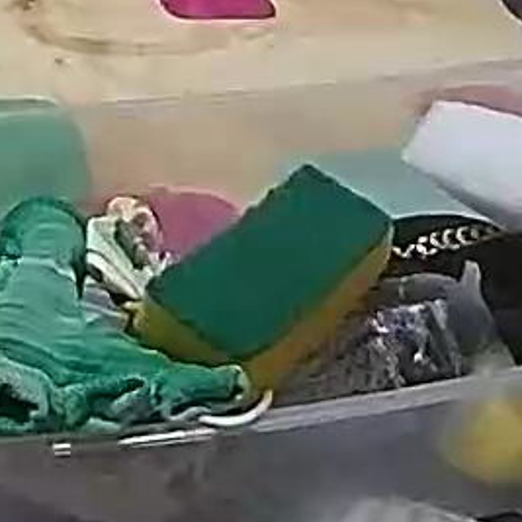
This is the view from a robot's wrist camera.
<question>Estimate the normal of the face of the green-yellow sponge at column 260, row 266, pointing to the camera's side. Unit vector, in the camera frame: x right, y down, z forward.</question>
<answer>[0.08, -0.45, -0.89]</answer>
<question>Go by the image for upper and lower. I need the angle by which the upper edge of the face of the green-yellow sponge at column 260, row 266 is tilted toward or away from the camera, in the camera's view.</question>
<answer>26 degrees away</answer>
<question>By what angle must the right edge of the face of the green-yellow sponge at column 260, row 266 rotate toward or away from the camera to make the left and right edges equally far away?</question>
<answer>turn it 5 degrees toward the camera</answer>
